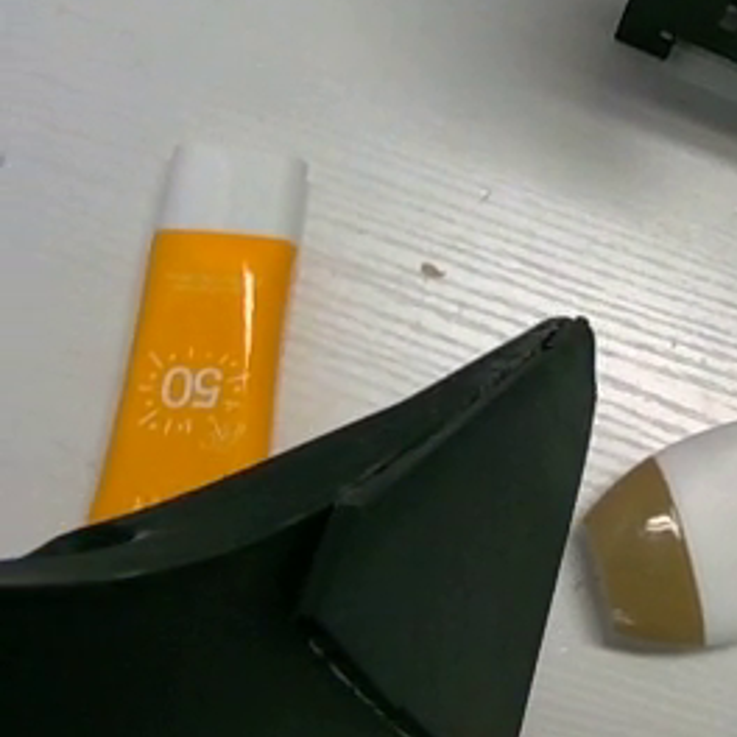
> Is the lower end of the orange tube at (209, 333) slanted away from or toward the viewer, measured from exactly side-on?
toward
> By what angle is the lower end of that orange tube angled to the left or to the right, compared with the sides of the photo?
11° left
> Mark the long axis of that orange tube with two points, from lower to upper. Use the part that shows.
(172, 524) and (244, 152)
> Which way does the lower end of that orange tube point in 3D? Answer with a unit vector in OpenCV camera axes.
x=-0.11, y=0.98, z=-0.18
